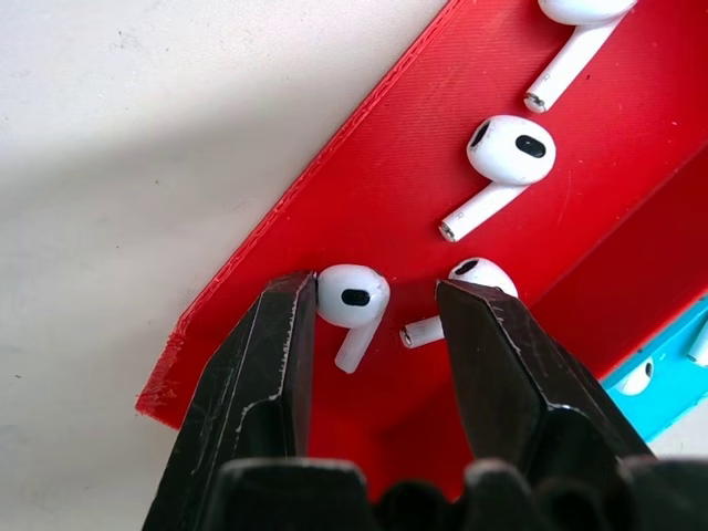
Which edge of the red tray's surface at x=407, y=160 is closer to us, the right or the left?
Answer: left
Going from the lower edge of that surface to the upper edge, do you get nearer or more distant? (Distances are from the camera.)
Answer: nearer
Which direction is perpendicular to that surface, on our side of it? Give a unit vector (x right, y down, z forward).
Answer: x=0.14, y=0.36, z=-0.92
